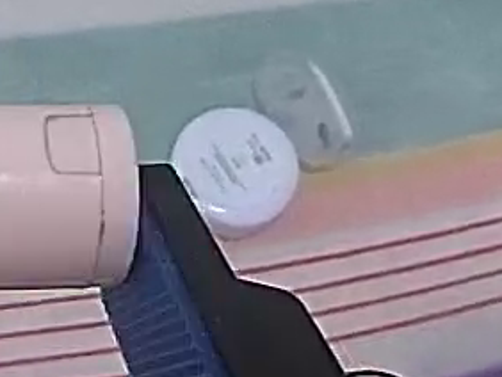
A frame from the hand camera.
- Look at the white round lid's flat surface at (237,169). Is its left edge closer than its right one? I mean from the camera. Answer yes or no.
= Yes.
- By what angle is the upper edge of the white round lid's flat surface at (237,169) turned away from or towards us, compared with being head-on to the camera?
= Away from us by 27 degrees.
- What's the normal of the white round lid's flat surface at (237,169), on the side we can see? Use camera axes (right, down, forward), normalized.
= x=0.25, y=-0.43, z=-0.87
